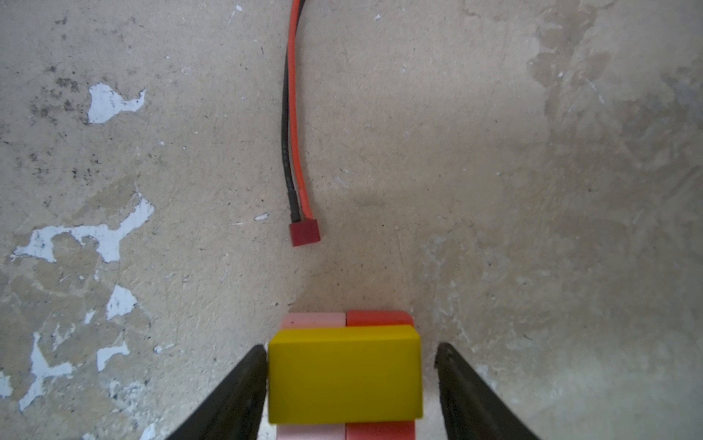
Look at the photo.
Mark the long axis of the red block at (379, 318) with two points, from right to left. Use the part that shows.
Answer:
(413, 317) and (346, 318)
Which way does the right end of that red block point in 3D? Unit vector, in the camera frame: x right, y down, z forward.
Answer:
(1.00, 0.00, 0.04)
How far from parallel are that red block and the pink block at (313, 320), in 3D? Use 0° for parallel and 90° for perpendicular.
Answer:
2°
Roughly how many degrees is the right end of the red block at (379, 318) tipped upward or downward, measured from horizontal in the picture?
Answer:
up by 1°
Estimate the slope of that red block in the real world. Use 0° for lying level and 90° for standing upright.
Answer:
1°
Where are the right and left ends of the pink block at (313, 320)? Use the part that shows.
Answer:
(346, 319) and (280, 321)
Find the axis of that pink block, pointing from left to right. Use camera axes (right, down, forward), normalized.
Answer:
(1.00, -0.03, 0.02)
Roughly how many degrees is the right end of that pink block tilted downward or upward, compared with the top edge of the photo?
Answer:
up by 2°
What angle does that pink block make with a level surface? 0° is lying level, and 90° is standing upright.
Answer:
1°
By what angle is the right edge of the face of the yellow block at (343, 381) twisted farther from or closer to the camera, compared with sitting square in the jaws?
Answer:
farther by 1°
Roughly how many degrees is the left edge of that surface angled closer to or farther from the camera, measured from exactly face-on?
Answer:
closer by 1°
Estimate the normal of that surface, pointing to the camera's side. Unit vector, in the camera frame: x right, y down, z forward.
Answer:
(0.04, -0.13, -0.99)
